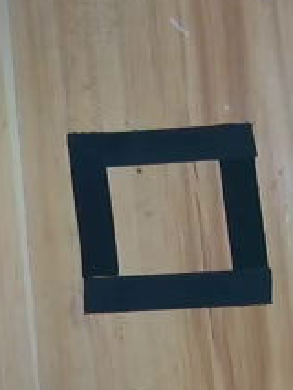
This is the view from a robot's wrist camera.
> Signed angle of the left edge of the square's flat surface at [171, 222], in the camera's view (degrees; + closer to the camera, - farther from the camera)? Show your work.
Normal (right, down, forward): [0.31, -0.33, -0.89]
Result: 21
